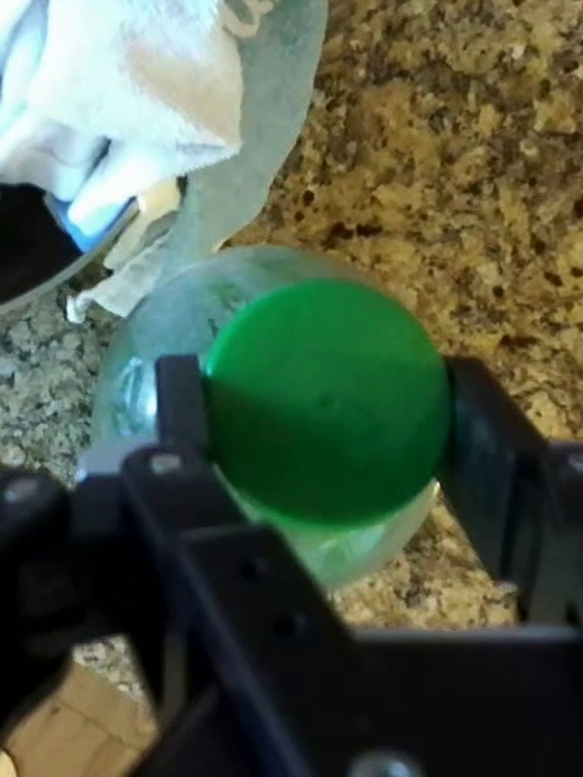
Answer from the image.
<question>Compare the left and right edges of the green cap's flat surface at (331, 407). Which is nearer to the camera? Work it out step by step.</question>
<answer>Normal (right, down, forward): x=0.21, y=-0.20, z=-0.96
Result: Left.</answer>
